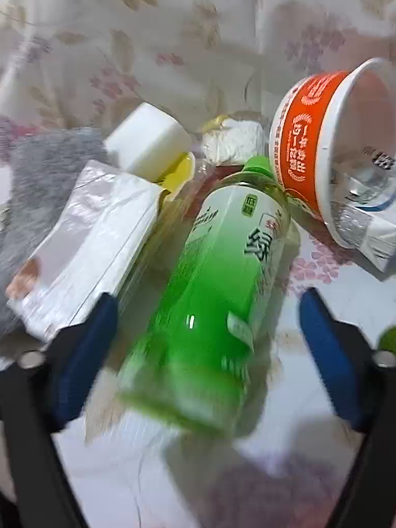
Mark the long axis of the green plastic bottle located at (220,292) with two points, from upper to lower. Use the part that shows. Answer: (266,157) and (169,424)
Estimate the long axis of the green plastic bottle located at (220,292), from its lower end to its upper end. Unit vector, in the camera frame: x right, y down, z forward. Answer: (0.34, -0.78, 0.52)
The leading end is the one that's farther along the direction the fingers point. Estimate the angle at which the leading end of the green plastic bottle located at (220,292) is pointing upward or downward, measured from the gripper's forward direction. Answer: up by 33 degrees
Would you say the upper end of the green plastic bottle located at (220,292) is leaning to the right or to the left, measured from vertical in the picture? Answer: right
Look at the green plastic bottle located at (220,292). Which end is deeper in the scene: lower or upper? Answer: upper
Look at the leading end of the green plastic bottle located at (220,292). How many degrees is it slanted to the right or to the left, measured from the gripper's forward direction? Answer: right by 22 degrees
